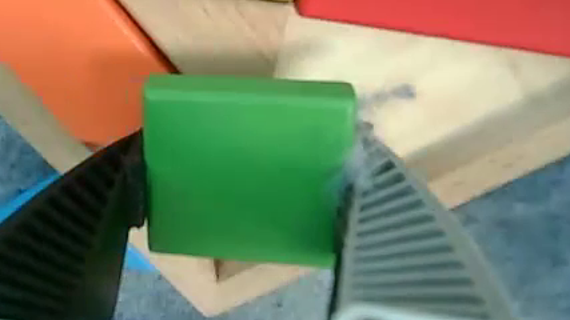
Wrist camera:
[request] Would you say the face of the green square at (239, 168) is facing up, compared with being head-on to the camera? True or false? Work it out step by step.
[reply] Normal (right, down, forward): [-0.02, 0.54, -0.84]
Result: False.
